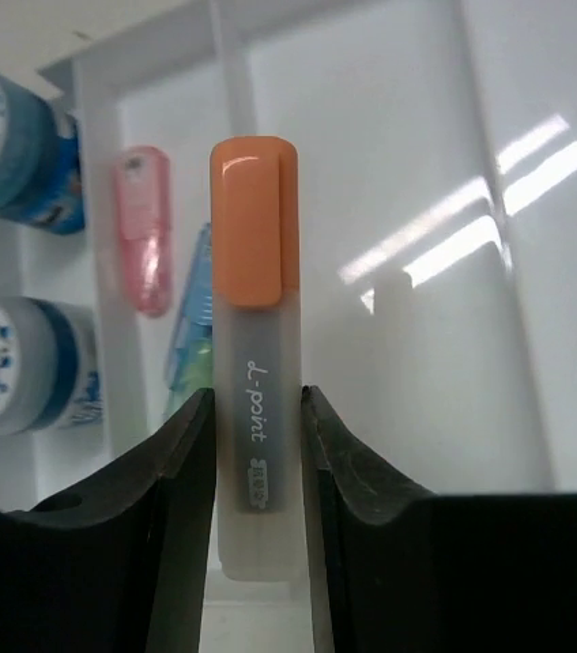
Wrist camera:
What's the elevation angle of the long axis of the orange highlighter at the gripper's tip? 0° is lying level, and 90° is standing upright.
9°
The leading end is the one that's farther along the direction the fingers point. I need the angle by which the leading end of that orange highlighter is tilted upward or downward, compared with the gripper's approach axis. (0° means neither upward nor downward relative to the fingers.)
up by 44°
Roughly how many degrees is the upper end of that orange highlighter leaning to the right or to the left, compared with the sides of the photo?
0°
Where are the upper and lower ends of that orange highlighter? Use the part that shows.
column 257, row 136 and column 259, row 581
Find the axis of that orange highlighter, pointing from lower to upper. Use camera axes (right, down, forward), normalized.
x=0.00, y=-1.00, z=-0.07
